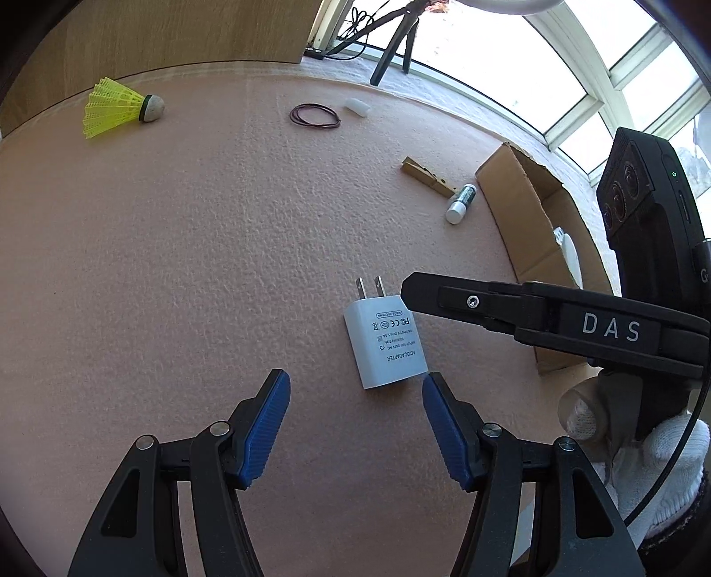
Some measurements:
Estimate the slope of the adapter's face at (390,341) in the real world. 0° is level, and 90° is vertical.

3°.

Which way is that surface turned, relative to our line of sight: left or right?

Right.

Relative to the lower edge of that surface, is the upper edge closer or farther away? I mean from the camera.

Farther away.

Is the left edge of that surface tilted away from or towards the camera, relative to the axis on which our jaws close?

Towards.

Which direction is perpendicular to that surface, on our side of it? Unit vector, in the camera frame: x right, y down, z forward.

[0.34, -0.37, -0.86]

